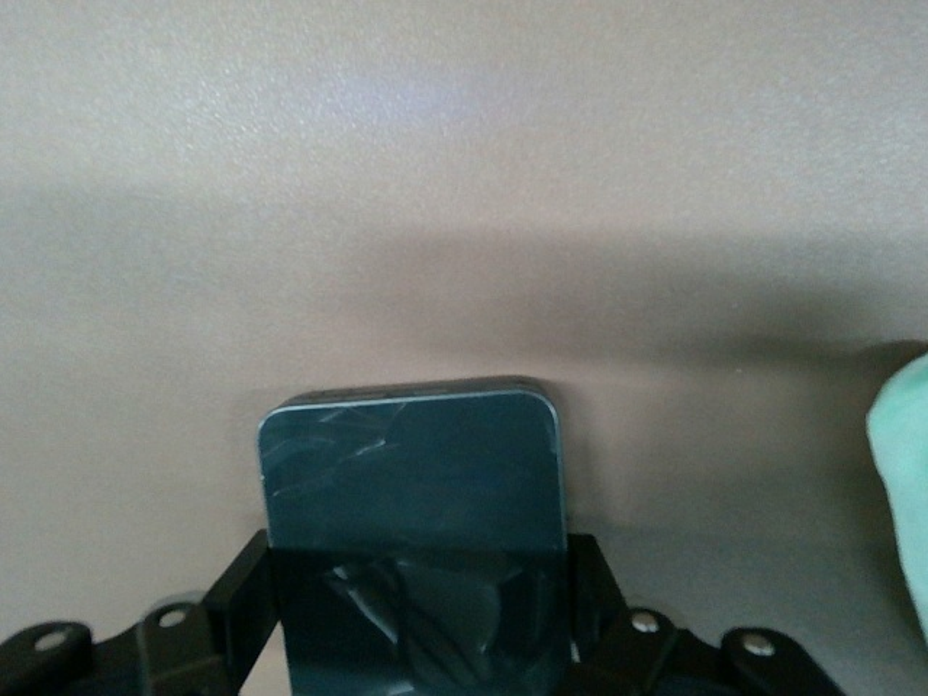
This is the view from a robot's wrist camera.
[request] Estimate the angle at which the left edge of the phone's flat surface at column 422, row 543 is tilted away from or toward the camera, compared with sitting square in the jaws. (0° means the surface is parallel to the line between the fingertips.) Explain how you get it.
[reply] Normal (right, down, forward): [-0.06, 0.09, -0.99]
Line between the fingertips: [1.00, -0.01, 0.00]
Result: away by 4 degrees
